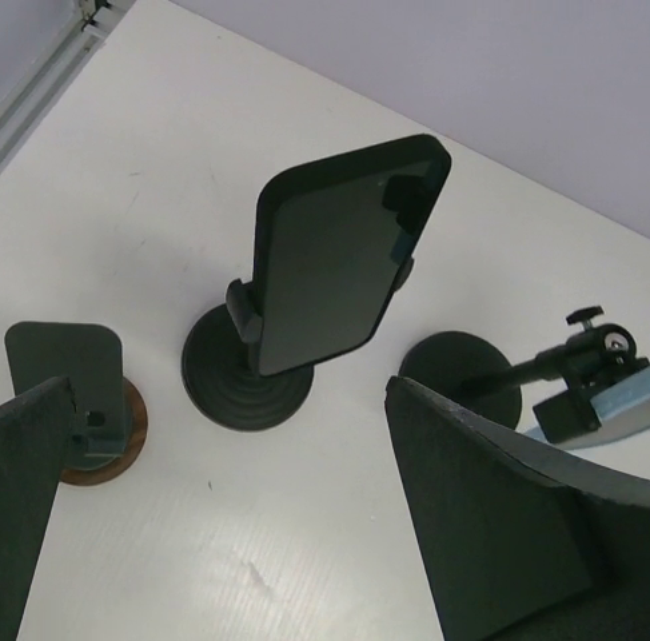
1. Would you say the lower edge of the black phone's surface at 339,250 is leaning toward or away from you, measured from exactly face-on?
Away from me.
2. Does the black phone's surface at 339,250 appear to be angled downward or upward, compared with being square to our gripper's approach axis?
Downward.
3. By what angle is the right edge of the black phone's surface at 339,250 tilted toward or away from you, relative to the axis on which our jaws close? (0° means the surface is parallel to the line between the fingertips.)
21° away from me.
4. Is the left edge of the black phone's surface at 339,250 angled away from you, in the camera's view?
No.
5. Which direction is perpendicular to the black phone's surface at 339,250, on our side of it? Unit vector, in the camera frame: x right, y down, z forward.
x=0.43, y=0.80, z=-0.42
